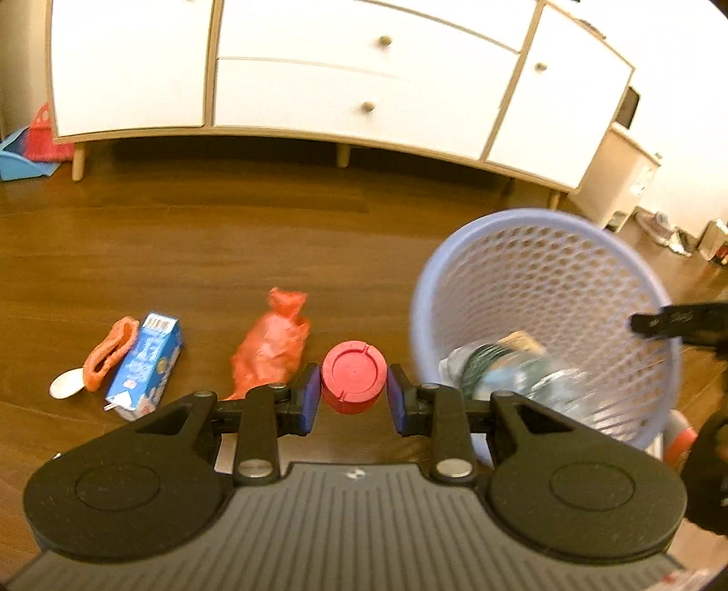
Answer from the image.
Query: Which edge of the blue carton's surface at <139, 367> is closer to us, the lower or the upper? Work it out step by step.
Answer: Normal (right, down, forward): (0.26, -0.67, -0.69)
Result: the lower edge
